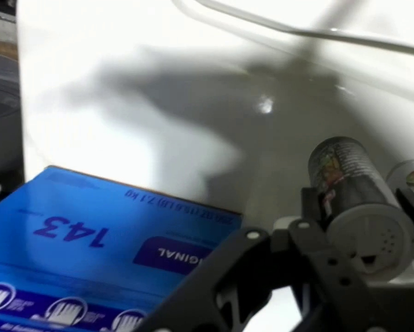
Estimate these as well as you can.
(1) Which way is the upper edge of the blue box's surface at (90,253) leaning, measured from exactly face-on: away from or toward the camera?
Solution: Away from the camera
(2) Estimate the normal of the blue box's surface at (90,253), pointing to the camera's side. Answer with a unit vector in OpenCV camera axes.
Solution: (0.23, -0.83, -0.52)
